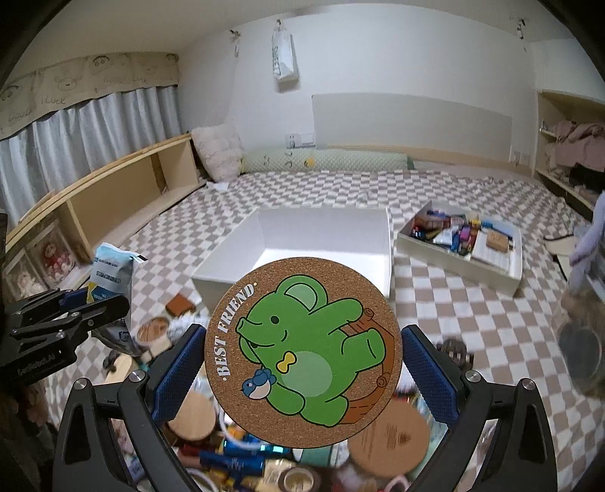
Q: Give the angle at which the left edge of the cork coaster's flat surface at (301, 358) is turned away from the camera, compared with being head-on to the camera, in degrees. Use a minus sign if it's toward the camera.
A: 1
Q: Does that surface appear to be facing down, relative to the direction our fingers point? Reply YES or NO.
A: NO
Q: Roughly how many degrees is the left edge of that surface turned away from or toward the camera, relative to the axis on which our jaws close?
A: 0°
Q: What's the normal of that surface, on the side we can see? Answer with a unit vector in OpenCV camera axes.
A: x=-0.01, y=-0.50, z=-0.87
